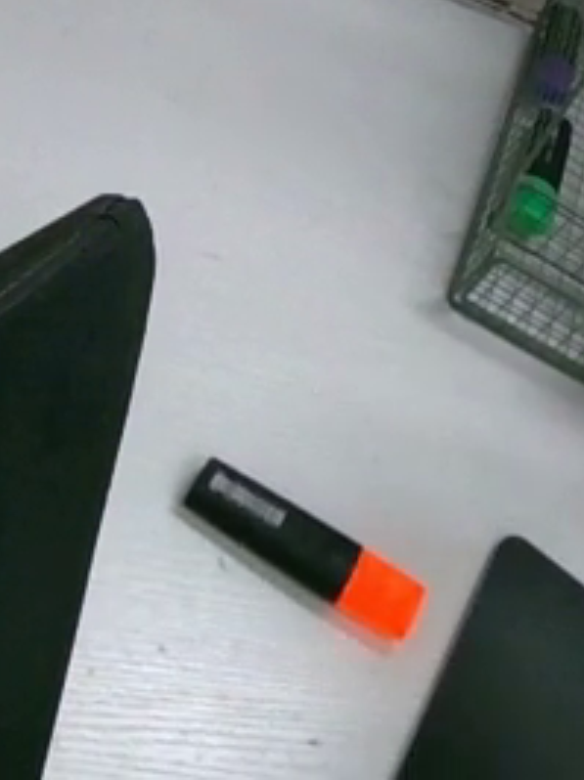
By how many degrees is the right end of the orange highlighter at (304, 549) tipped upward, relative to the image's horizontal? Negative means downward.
-32

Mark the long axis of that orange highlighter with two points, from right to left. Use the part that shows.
(416, 619) and (193, 480)

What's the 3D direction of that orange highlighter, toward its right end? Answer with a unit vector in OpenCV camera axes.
x=0.84, y=0.53, z=0.06

